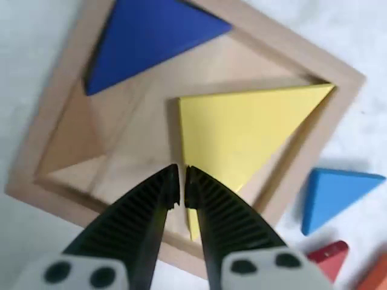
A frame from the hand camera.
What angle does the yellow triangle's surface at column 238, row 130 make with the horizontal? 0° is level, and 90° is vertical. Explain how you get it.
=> Normal (right, down, forward): x=0.02, y=0.22, z=-0.97
Up: x=0.02, y=0.19, z=-0.98
Result: 2 degrees
